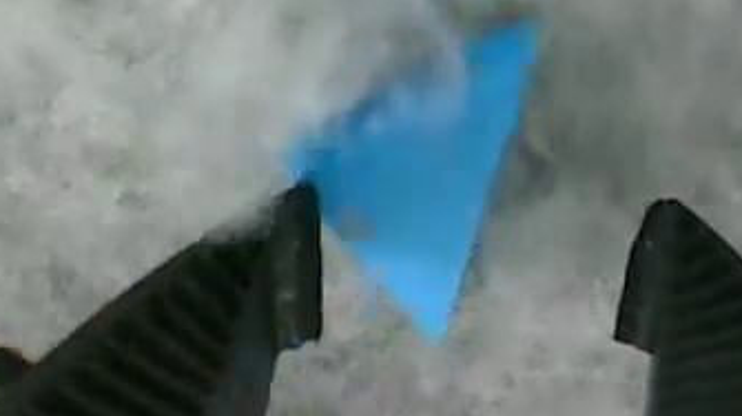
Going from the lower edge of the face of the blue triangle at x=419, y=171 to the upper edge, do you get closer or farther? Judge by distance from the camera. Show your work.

Normal (right, down, forward): (-0.14, 0.65, -0.75)
Result: closer

